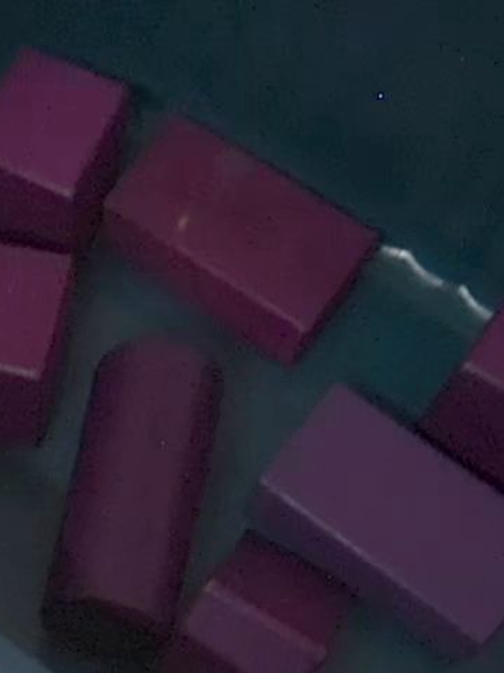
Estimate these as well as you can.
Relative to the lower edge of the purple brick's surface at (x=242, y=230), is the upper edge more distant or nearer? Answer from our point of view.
more distant
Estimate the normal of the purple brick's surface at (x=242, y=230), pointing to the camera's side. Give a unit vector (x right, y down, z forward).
[0.14, -0.56, -0.82]
